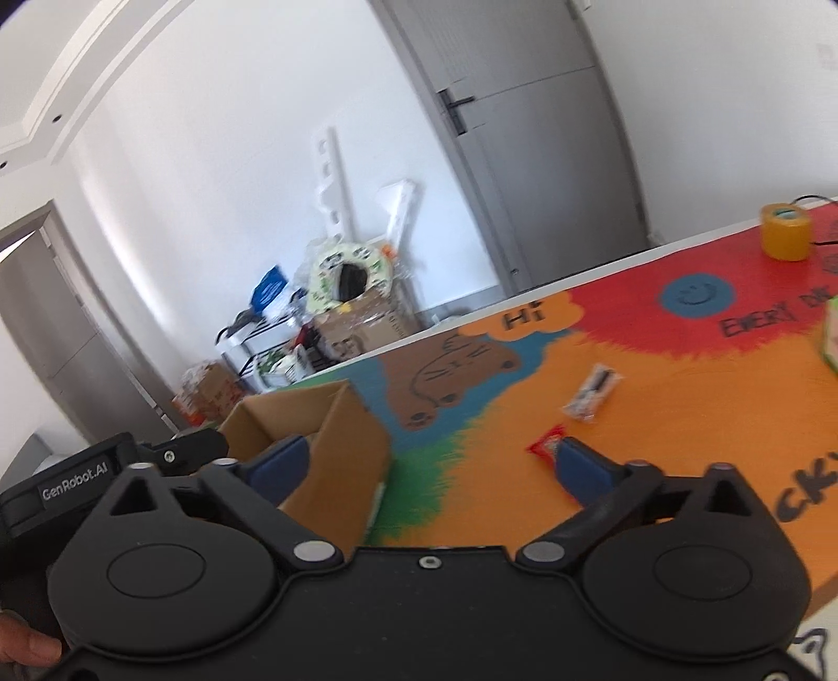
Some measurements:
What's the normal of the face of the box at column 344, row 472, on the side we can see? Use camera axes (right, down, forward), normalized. (0.84, -0.29, -0.46)
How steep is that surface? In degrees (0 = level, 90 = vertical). 85°
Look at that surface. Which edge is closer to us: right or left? the left edge
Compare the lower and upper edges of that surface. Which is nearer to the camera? the lower edge
